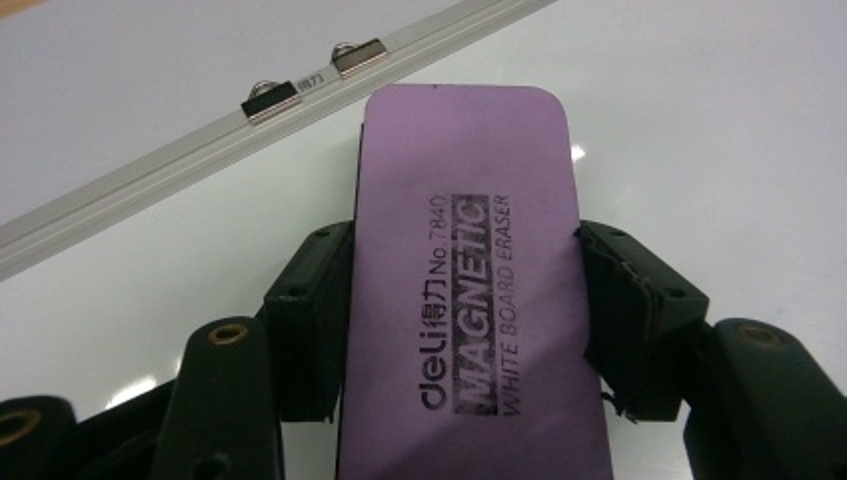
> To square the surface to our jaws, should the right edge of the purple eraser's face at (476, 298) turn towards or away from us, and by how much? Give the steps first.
Normal (right, down, forward): [0.02, -0.38, -0.93]
Line between the fingertips: [1.00, 0.00, 0.00]
Result: Turn it towards us by 1 degree.
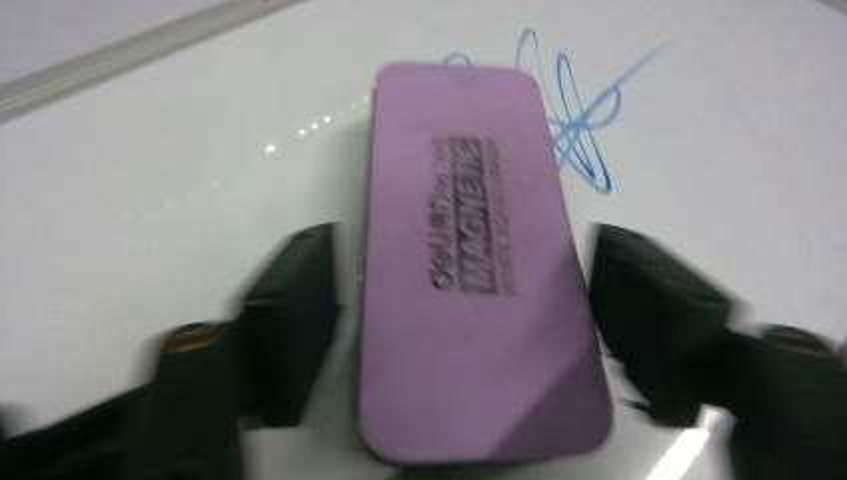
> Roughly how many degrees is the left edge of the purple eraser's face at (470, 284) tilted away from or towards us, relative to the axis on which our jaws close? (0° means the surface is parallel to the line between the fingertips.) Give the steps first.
Normal (right, down, forward): [0.08, -0.48, -0.87]
Line between the fingertips: [1.00, 0.00, 0.00]
Result: Towards by 4 degrees.
